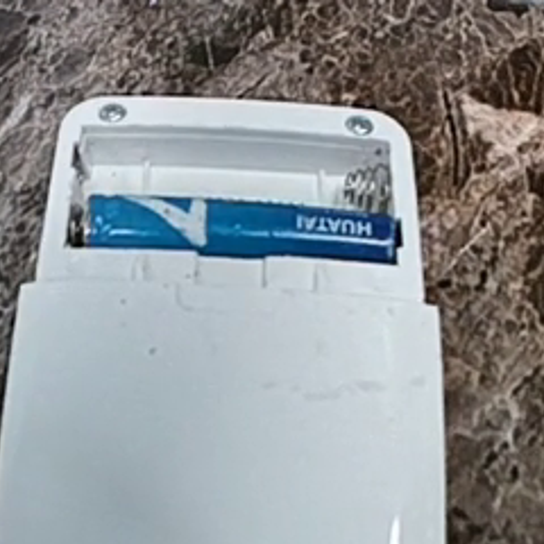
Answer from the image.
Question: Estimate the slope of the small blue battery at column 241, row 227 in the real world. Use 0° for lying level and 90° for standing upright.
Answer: 11°

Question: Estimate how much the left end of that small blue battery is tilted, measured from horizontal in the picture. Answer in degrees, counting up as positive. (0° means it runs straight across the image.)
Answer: 4

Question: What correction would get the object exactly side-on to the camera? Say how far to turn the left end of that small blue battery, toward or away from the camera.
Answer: turn it 1° away from the camera

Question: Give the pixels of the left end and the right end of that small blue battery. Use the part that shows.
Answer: column 85, row 220 and column 397, row 243

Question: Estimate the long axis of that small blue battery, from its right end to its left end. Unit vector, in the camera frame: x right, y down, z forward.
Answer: [-1.00, -0.08, -0.05]

